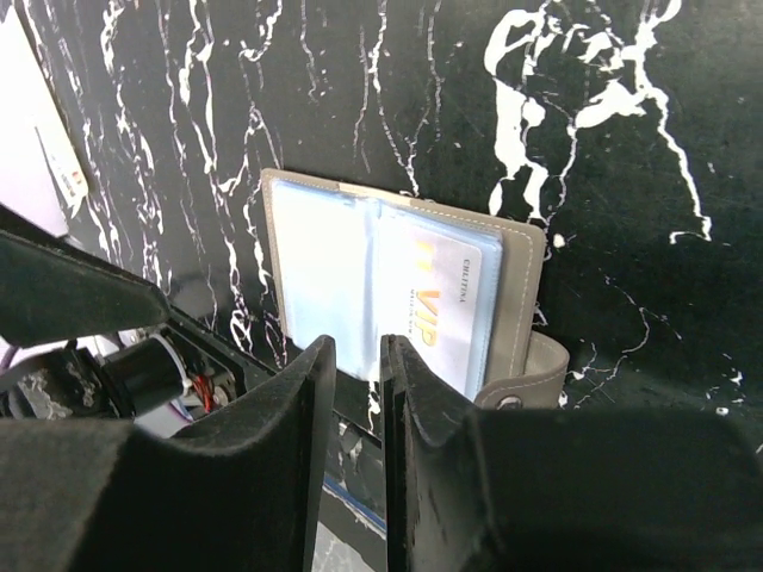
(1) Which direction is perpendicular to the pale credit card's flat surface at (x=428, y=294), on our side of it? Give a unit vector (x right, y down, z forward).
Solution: [-0.72, 0.28, -0.63]
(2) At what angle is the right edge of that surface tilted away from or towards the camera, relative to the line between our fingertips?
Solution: 47 degrees towards
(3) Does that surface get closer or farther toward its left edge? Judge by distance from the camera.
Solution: farther
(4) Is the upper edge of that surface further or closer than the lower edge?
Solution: closer
